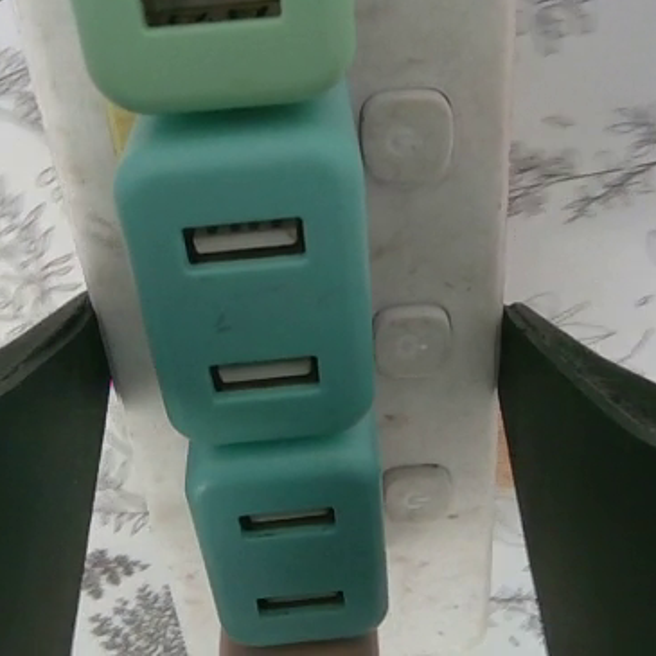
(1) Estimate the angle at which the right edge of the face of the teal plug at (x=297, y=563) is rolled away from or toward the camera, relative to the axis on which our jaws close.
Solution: away by 4 deg
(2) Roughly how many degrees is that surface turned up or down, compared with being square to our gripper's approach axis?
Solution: up by 24 deg
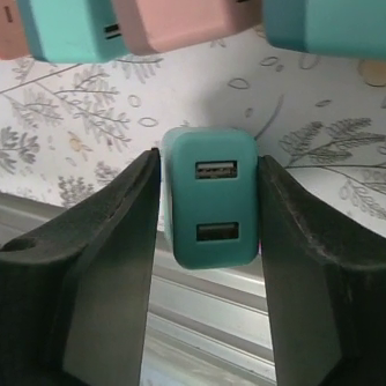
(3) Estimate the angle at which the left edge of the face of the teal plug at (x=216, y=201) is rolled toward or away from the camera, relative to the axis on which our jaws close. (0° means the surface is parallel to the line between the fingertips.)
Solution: toward by 6 deg
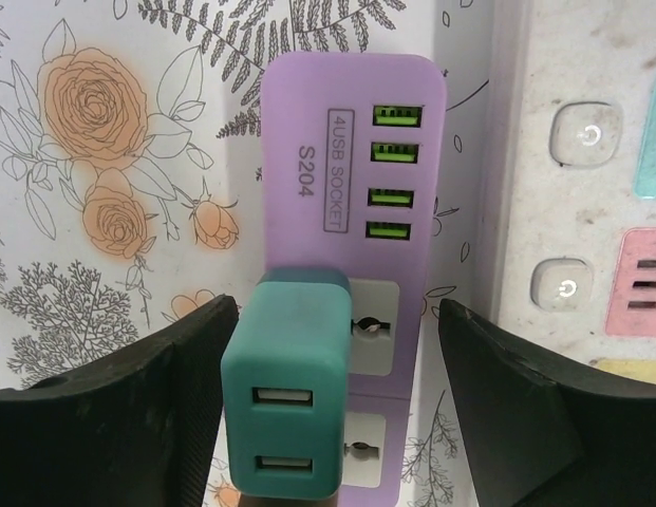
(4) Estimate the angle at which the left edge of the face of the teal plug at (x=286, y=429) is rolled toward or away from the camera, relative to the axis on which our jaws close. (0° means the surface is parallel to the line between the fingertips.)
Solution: away by 2 deg
